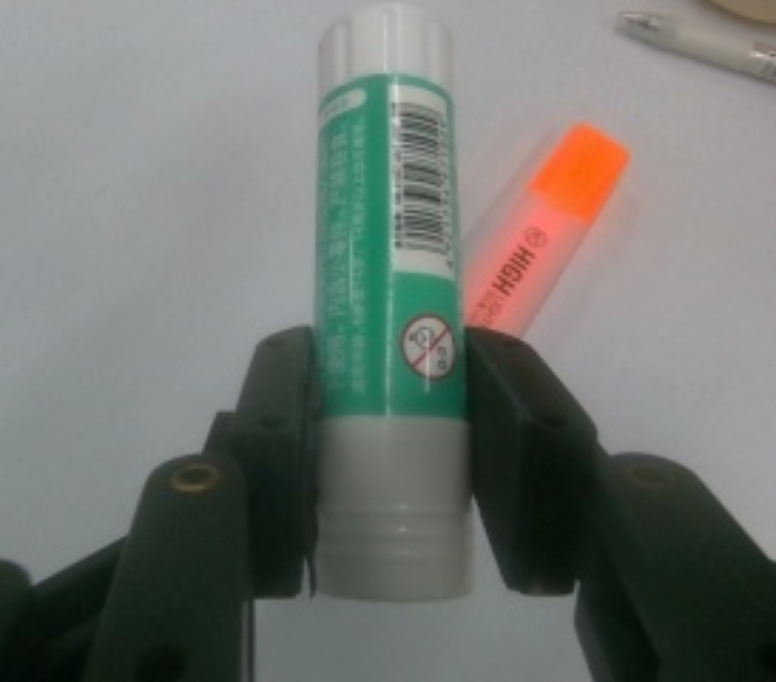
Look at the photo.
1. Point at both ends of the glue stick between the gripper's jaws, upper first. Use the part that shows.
[385, 4] and [395, 600]
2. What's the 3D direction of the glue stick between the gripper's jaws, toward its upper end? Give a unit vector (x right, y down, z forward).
[-0.02, -1.00, 0.07]
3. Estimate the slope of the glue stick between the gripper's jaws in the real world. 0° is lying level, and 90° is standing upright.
17 degrees.
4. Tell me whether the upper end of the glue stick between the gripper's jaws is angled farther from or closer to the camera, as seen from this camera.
Farther from the camera.
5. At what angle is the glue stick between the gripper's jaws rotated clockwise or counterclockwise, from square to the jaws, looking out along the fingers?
Counterclockwise by 1 degree.
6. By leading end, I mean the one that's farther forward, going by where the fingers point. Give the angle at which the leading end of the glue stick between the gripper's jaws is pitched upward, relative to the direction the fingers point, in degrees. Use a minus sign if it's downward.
68
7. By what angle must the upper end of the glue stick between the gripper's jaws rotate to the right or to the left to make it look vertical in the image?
Turn it to the right by 1 degree.
